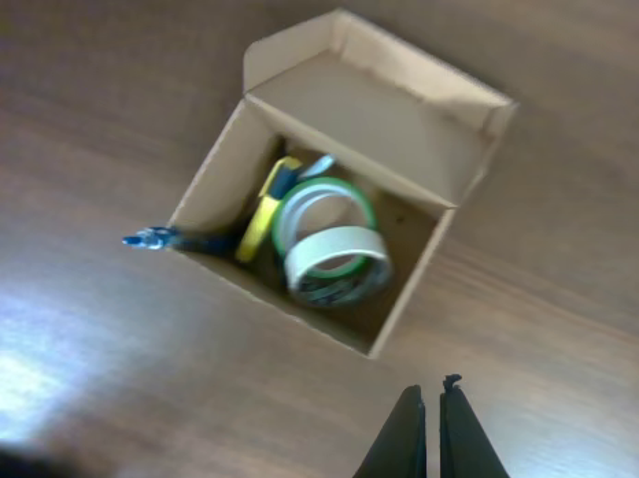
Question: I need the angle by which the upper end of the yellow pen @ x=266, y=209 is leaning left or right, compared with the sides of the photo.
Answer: 26° right.

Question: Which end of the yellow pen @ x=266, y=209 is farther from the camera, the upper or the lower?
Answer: Lower.

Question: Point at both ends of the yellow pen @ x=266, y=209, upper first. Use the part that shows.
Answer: x=291, y=157 and x=241, y=261

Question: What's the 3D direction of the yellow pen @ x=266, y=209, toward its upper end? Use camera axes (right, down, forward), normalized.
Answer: [0.41, -0.77, -0.49]

